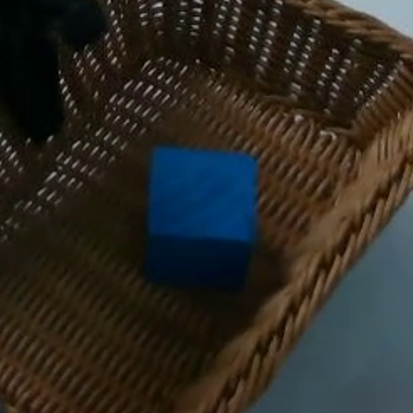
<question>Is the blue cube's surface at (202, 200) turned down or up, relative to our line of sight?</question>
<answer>Up</answer>
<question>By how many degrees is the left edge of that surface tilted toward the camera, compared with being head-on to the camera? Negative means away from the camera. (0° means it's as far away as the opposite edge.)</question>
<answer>2</answer>
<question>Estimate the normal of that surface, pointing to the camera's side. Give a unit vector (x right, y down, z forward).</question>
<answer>x=0.04, y=-0.59, z=-0.80</answer>
